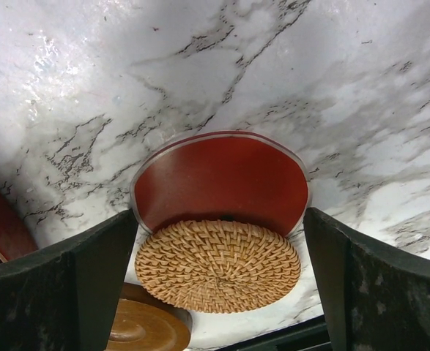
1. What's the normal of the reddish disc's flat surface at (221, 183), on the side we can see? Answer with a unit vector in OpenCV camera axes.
x=-0.04, y=0.58, z=-0.81
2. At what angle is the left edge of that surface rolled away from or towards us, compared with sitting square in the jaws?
0°
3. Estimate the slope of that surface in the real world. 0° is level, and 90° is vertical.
2°
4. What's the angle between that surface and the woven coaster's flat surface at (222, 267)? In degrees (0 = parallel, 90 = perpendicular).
5°
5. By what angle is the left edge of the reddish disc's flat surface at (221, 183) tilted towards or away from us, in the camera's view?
1° away
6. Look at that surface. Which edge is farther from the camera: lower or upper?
lower
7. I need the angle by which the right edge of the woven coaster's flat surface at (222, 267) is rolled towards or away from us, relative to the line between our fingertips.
1° away
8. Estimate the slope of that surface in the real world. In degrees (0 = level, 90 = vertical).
3°
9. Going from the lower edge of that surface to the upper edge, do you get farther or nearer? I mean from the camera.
nearer
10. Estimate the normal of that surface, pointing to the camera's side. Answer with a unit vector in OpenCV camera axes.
x=-0.02, y=0.64, z=-0.77
